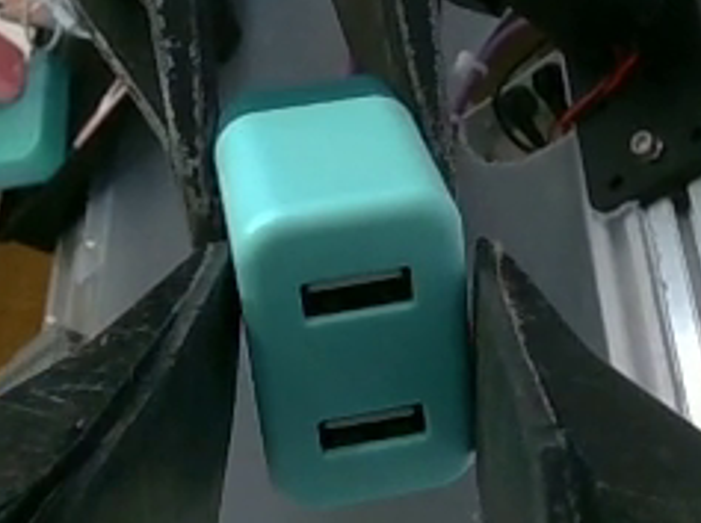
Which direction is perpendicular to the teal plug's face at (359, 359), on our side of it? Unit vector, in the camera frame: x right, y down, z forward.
x=0.09, y=0.39, z=-0.92

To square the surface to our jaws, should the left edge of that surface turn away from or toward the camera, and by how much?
turn it away from the camera by 8°

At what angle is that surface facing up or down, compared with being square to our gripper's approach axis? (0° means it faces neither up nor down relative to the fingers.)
up by 34°

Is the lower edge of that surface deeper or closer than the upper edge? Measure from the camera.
deeper

